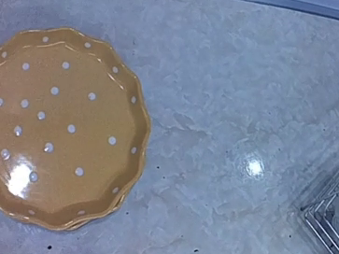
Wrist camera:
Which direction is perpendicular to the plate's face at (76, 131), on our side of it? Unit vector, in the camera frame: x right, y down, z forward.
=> [0.38, -0.22, -0.90]
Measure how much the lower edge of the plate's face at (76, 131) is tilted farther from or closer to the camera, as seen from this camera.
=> 12° closer to the camera
